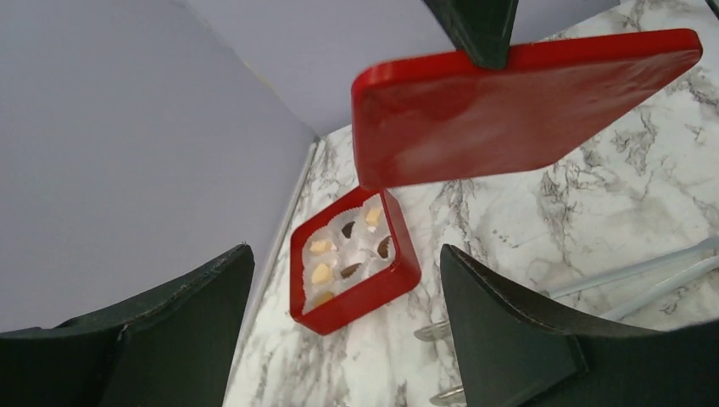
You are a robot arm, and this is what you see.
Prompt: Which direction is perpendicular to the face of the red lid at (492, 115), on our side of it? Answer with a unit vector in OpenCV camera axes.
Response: x=0.09, y=0.93, z=-0.36

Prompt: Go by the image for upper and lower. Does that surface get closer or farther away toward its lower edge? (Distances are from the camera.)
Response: farther away

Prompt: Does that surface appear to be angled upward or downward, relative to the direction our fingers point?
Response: downward

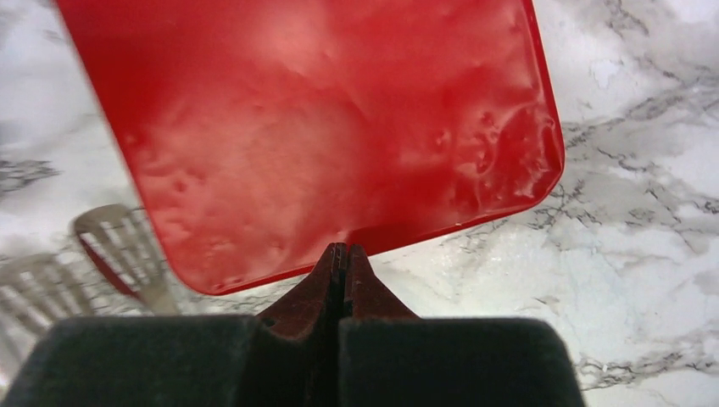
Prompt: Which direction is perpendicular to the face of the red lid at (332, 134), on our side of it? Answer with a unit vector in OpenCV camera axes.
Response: x=-0.09, y=0.19, z=-0.98

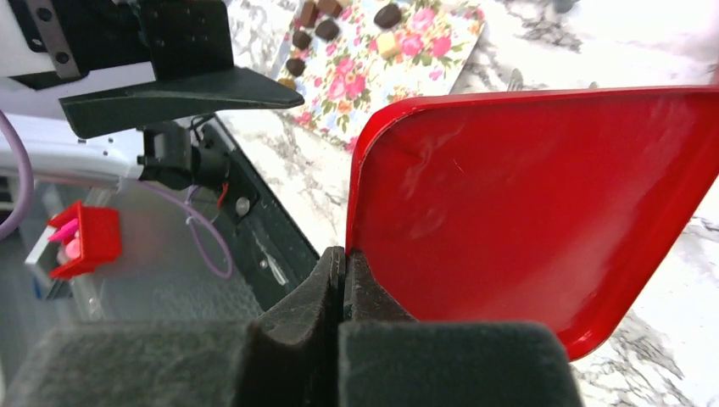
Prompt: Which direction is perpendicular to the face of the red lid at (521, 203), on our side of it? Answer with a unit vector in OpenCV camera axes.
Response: x=0.29, y=0.52, z=-0.80

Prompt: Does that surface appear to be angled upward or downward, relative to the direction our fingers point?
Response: upward

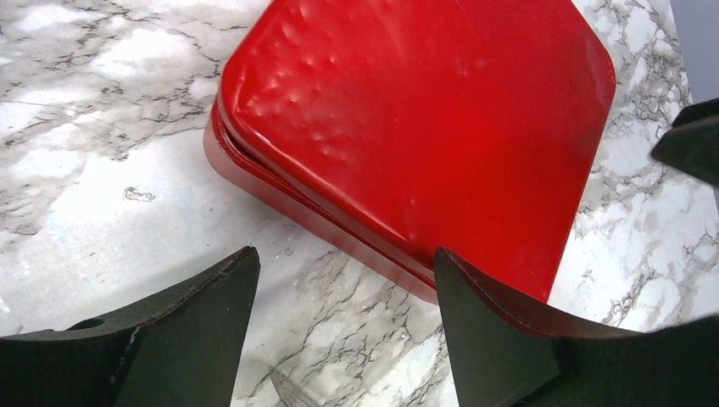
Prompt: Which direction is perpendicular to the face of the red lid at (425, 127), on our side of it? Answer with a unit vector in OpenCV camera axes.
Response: x=0.44, y=-0.05, z=-0.89

